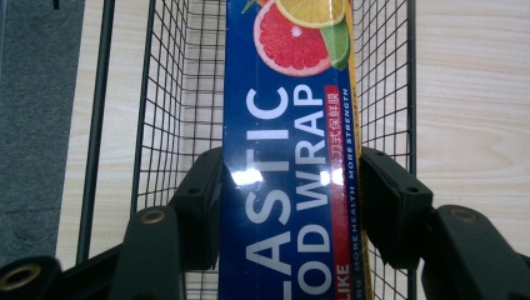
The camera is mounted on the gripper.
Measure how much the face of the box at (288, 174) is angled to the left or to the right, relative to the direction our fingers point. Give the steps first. Normal (right, down, forward): [-0.01, -0.20, -0.98]
Fingers: [0.00, -0.30, 0.95]
Result: 1° to the left
